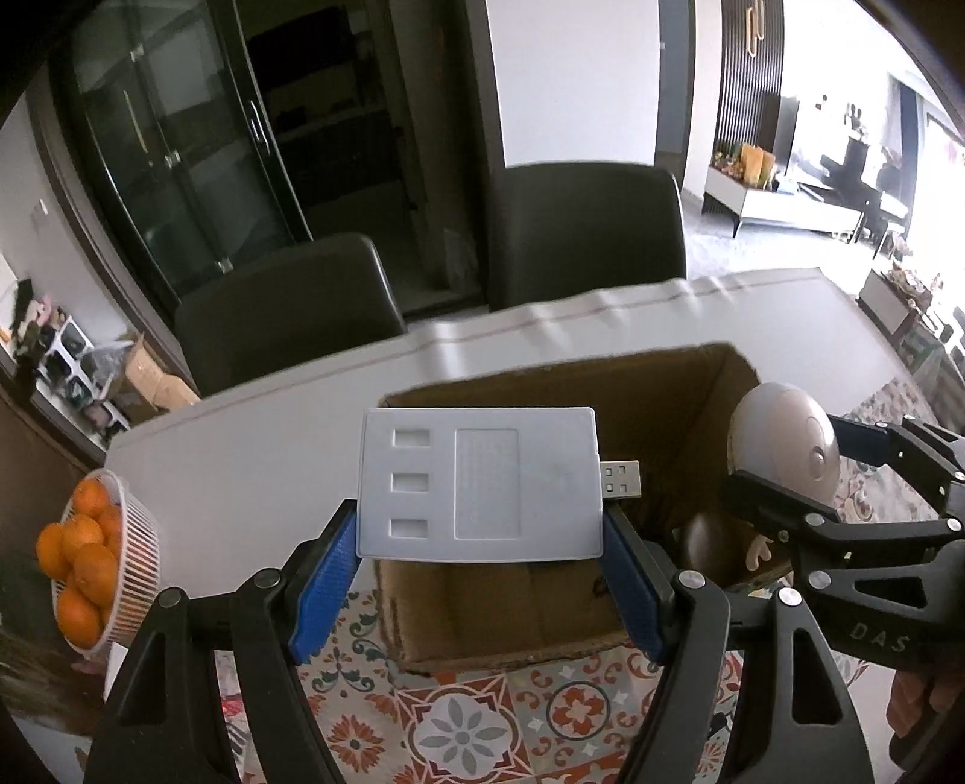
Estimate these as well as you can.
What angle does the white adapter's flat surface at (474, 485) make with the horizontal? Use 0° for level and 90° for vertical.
17°.
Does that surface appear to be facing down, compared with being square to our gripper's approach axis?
No.
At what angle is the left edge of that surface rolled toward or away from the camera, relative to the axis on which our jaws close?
Away from the camera by 2°.
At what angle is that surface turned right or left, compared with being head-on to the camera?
Left by 2°.
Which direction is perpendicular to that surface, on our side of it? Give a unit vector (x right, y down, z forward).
x=-0.01, y=-0.38, z=-0.93
